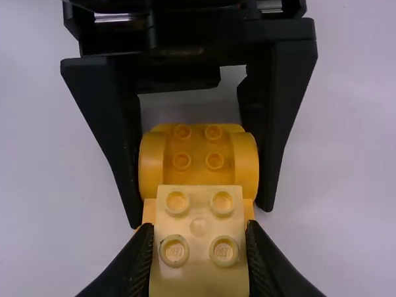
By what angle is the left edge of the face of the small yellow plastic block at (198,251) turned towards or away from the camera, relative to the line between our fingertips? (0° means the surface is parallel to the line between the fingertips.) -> 0°
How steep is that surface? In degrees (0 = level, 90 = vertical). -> 2°
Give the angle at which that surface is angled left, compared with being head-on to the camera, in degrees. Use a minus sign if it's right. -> 0
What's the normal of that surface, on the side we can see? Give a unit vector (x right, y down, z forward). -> (0.00, -0.46, -0.89)
